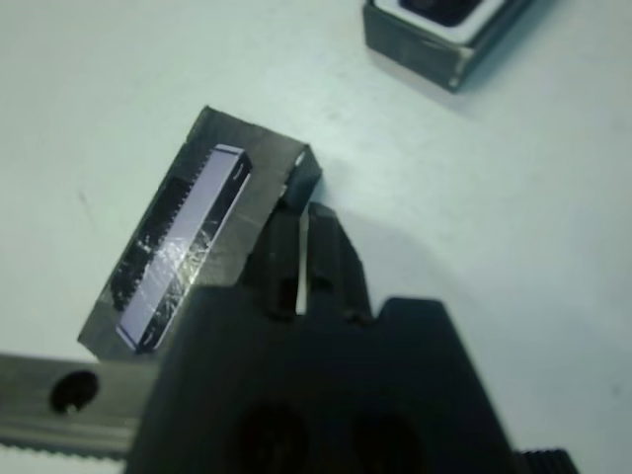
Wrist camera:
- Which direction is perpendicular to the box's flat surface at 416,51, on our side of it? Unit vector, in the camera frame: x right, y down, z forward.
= (-0.68, 0.73, -0.06)
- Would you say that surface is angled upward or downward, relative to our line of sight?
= Downward.
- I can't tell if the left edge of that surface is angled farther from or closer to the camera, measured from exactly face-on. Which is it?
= Farther from the camera.
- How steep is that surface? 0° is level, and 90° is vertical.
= 85 degrees.
